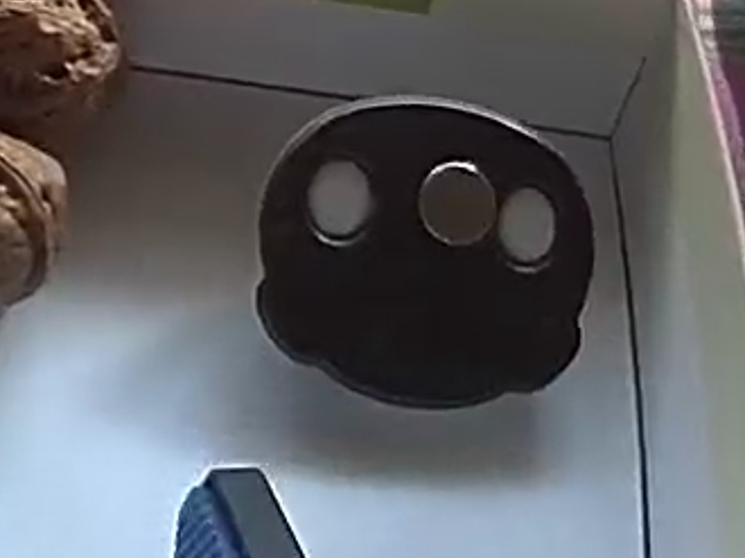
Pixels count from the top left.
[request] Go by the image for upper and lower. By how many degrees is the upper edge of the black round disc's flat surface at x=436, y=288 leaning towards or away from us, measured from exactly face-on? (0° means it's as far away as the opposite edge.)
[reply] 5° away from us
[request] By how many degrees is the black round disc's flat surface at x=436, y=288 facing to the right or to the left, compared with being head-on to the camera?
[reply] 14° to the right
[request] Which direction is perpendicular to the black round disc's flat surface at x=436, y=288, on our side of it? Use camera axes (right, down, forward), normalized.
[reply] (0.20, -0.09, -0.98)
